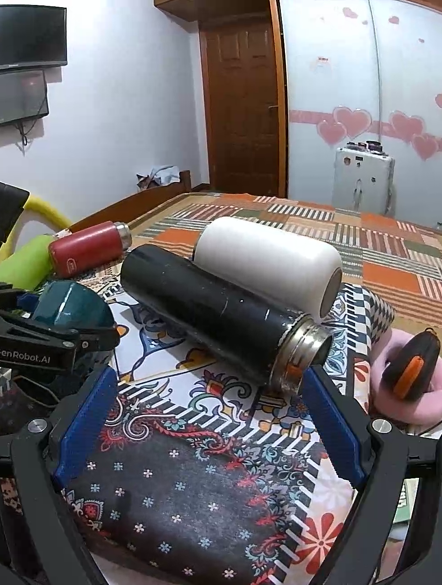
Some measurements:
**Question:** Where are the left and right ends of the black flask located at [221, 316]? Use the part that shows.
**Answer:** [124, 259] and [318, 371]

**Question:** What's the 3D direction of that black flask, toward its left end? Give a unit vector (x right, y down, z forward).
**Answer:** (-0.73, -0.37, 0.58)

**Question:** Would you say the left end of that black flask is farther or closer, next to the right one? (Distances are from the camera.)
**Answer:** farther

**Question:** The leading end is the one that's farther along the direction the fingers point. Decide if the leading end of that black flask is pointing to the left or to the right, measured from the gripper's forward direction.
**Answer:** to the left

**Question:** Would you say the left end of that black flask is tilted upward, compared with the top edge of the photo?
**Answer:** yes

